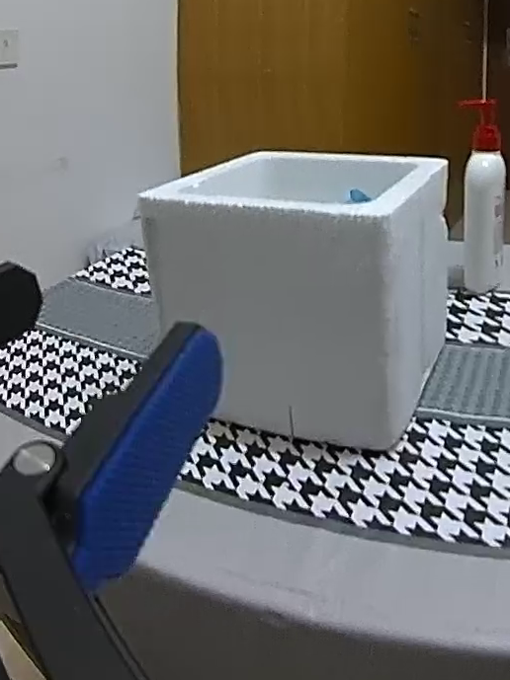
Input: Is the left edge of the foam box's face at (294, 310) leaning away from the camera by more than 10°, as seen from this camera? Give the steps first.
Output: Normal (right, down, forward): x=-0.46, y=0.43, z=-0.77
Result: Yes
